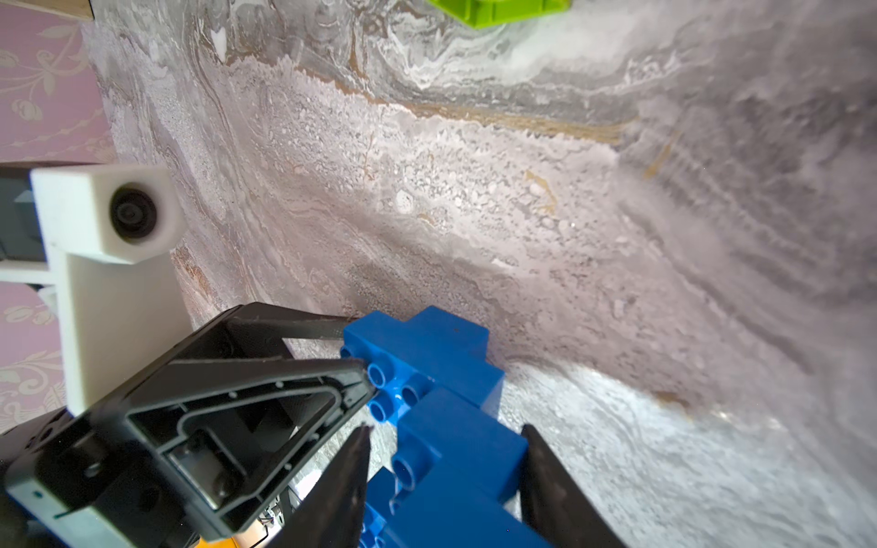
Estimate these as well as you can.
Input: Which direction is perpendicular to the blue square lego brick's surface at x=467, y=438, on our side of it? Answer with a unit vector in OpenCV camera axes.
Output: (0.03, -0.90, -0.44)
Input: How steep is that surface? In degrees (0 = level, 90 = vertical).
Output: 86 degrees.
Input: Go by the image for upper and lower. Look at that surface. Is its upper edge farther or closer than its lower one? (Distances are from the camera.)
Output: Farther.
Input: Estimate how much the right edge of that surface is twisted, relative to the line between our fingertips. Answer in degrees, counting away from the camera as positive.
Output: 1
